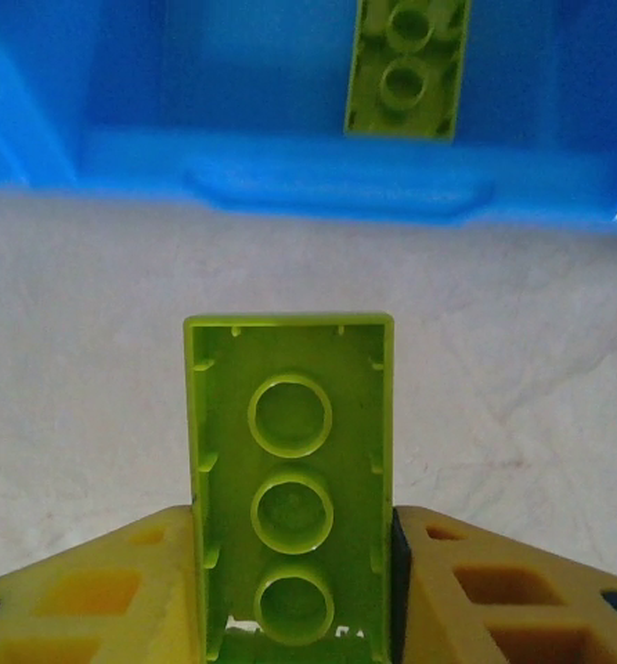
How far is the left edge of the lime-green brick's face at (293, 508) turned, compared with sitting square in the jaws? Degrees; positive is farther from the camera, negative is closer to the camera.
7
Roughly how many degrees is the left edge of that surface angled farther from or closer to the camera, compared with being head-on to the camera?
7° farther
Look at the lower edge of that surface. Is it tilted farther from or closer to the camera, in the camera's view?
Farther
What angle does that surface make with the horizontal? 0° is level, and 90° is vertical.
2°
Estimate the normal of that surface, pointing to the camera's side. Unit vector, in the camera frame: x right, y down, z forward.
x=-0.09, y=0.08, z=-0.99
